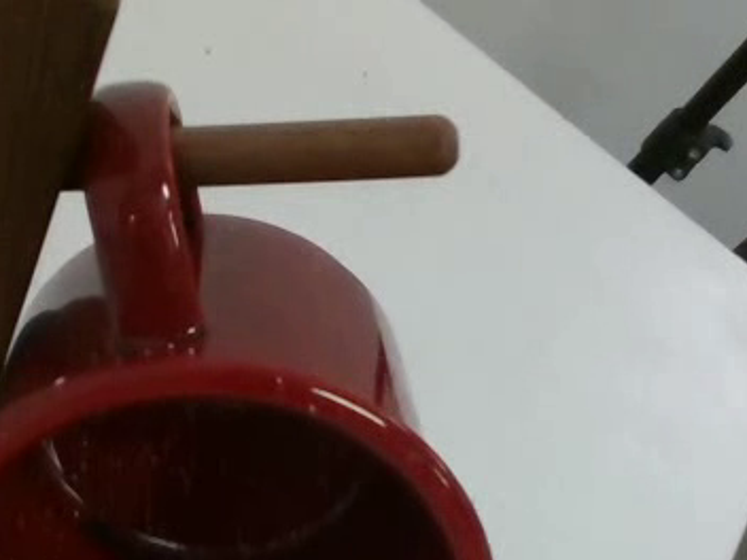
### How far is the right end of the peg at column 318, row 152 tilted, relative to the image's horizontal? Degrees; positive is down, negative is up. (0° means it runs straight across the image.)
-2

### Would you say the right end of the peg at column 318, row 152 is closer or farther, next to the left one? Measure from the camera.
Closer

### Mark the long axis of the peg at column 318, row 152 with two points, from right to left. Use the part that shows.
column 459, row 147 and column 177, row 156

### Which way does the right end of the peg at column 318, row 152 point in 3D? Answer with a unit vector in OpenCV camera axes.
[0.99, -0.01, -0.12]

